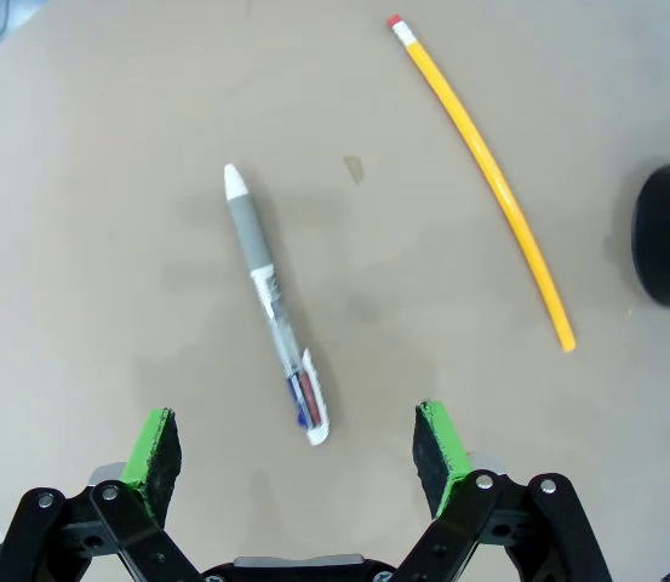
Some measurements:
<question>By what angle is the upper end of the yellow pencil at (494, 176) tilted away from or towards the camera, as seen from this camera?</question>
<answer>Towards by 5°</answer>
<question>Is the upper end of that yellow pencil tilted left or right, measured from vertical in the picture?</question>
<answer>Left</answer>
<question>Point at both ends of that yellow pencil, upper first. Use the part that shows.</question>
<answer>(391, 16) and (571, 351)</answer>
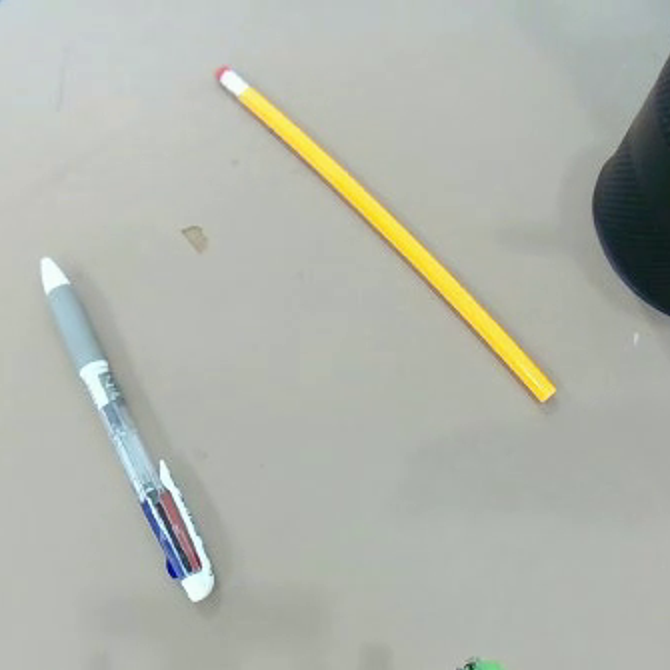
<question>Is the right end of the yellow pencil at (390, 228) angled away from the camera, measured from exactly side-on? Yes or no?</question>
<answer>No</answer>
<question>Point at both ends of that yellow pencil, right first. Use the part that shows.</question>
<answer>(548, 399) and (218, 71)</answer>
